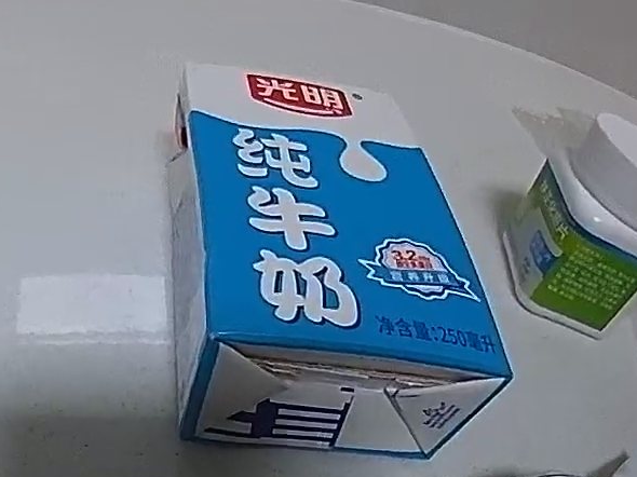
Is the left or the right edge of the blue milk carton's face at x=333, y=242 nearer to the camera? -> left
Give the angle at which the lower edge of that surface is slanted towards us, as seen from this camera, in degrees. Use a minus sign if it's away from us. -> 49
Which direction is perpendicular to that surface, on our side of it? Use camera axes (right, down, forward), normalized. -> x=0.27, y=-0.73, z=-0.63
